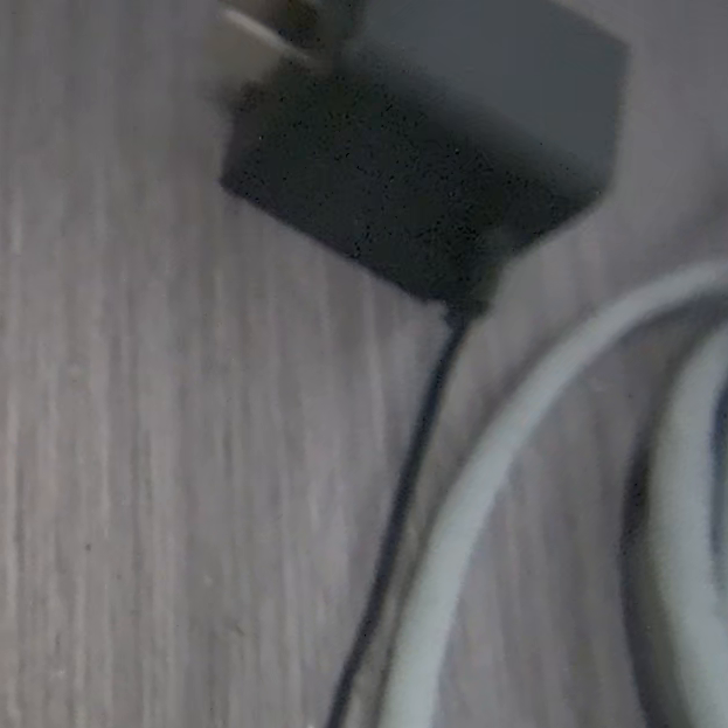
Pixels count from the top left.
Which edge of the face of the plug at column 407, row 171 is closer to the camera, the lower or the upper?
upper

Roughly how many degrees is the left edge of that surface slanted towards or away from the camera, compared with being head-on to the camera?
3 degrees towards

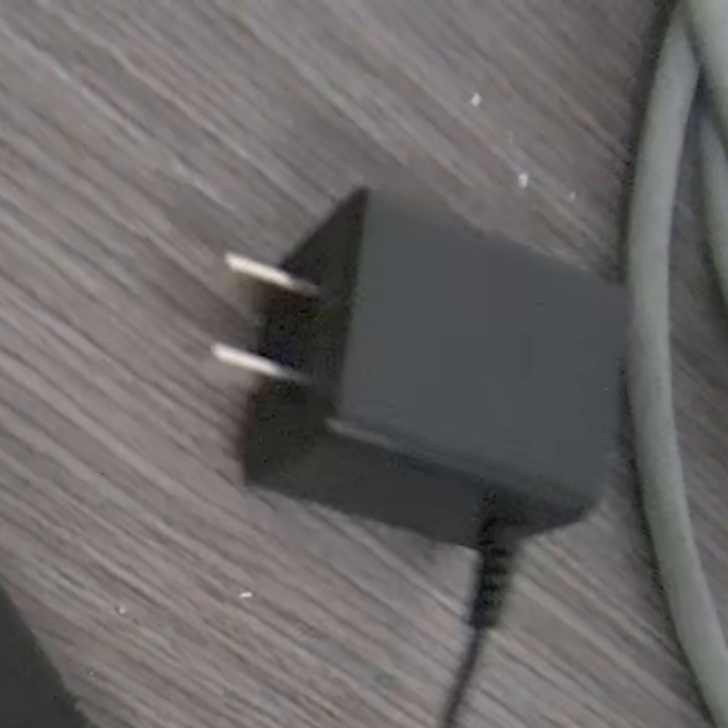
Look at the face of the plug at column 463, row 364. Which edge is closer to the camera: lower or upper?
lower

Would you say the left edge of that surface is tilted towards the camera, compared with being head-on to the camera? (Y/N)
Y

